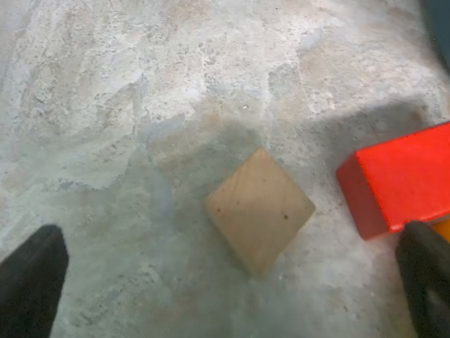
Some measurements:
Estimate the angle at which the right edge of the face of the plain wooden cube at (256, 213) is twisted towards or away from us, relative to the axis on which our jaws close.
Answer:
Away by 1 degree.
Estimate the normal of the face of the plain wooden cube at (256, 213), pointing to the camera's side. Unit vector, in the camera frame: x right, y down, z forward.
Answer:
x=0.00, y=-0.21, z=-0.98
